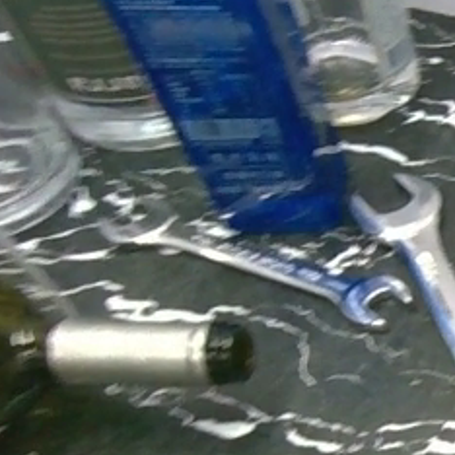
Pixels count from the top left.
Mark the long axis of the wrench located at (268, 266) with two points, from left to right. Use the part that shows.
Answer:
(104, 211) and (408, 312)
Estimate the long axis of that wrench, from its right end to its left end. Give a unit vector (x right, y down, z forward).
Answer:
(-0.74, -0.24, 0.63)
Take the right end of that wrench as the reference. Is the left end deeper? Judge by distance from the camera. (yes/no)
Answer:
yes
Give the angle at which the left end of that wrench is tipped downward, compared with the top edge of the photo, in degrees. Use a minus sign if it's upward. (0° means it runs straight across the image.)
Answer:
-18
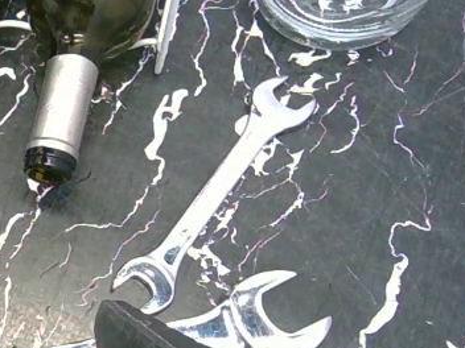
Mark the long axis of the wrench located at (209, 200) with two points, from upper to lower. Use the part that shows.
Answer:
(295, 82) and (132, 304)
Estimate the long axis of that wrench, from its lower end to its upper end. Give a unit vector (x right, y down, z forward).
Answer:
(0.48, -0.74, 0.48)
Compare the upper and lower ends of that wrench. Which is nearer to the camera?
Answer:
the lower end
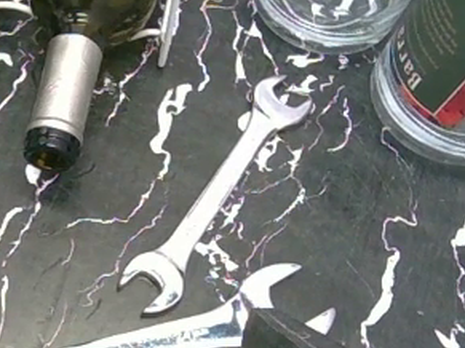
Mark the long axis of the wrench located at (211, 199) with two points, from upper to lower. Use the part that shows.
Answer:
(291, 82) and (135, 310)
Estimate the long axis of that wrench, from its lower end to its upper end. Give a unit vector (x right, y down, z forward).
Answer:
(0.46, -0.70, 0.54)
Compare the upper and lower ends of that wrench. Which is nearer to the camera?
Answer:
the lower end
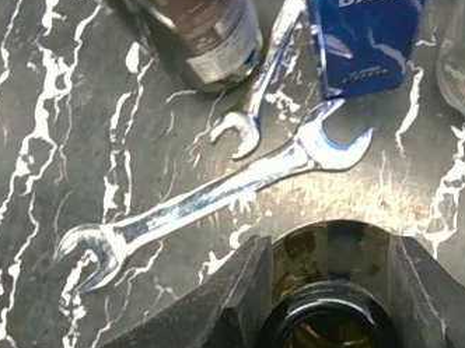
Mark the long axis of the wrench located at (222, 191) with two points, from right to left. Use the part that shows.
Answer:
(369, 122) and (60, 268)
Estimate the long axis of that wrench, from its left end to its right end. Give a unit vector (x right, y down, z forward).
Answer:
(0.90, -0.43, -0.11)
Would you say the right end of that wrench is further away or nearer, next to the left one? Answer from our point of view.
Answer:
nearer
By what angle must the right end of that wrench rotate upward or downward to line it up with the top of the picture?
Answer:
turn it 25° downward
